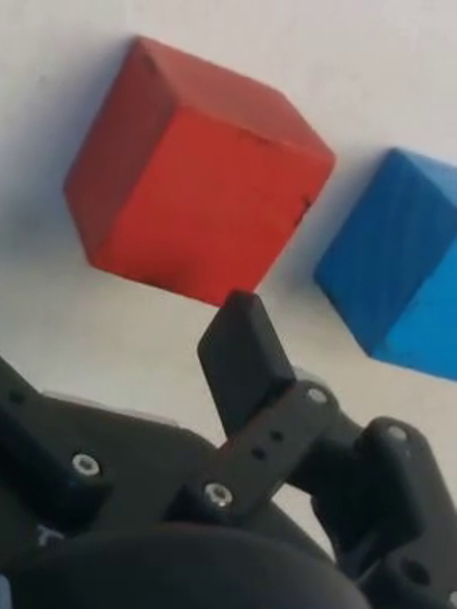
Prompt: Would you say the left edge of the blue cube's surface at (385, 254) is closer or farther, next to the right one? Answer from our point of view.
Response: Farther

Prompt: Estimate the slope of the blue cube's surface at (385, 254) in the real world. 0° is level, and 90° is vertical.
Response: 89 degrees

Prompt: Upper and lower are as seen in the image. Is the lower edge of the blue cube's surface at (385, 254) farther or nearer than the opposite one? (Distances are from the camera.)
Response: Nearer

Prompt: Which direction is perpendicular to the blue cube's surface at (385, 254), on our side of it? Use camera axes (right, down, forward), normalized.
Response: [-0.85, -0.23, -0.48]

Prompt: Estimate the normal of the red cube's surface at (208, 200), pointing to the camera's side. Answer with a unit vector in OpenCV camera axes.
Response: [0.23, 0.57, -0.79]

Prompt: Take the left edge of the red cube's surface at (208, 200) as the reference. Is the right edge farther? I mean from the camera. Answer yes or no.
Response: Yes

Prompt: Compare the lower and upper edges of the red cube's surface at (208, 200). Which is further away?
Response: Lower

